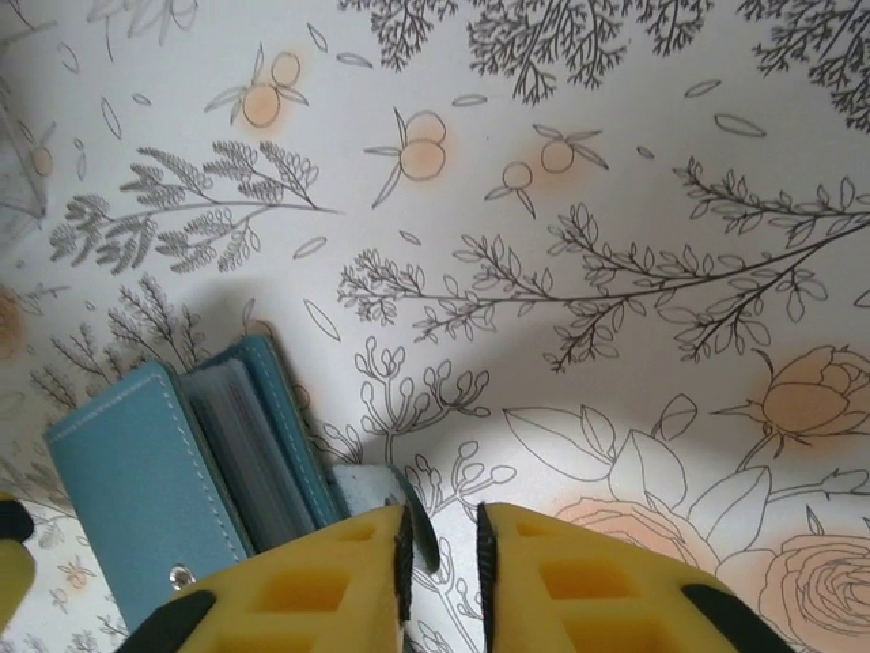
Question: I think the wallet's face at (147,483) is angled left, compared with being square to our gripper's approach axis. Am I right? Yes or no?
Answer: yes

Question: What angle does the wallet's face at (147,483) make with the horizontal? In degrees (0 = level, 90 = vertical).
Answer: 2°

